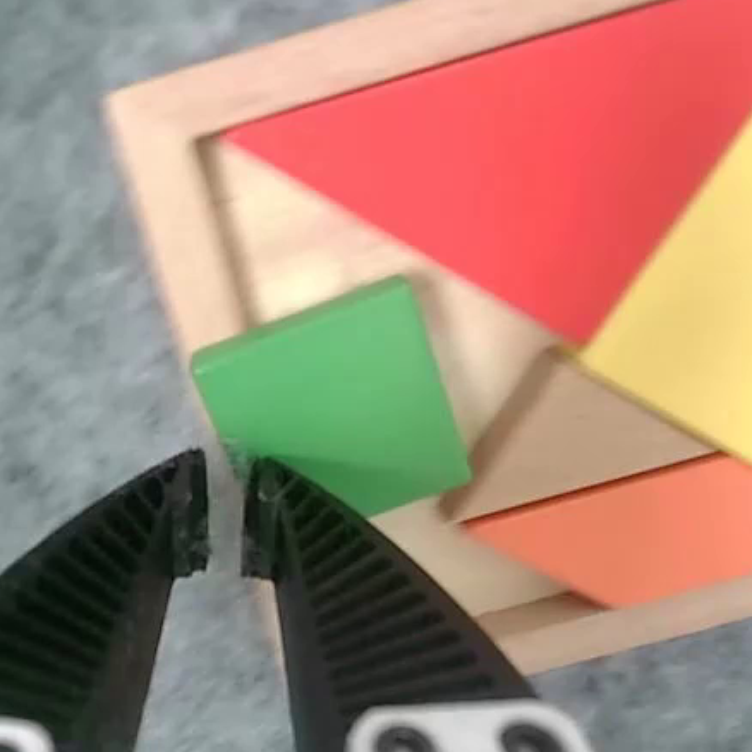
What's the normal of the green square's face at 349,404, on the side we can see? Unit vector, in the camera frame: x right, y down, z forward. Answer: x=0.20, y=0.38, z=-0.90
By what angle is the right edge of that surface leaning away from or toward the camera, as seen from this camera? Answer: Away from the camera by 10 deg.
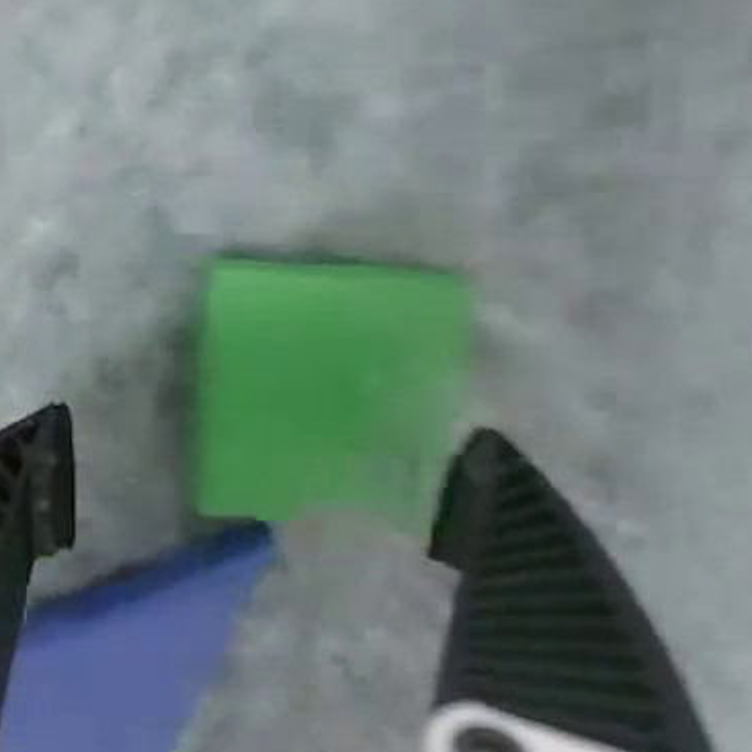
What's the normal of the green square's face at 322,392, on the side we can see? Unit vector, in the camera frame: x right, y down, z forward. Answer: x=0.39, y=0.38, z=-0.84
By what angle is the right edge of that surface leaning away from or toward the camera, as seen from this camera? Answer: Away from the camera by 22 deg.
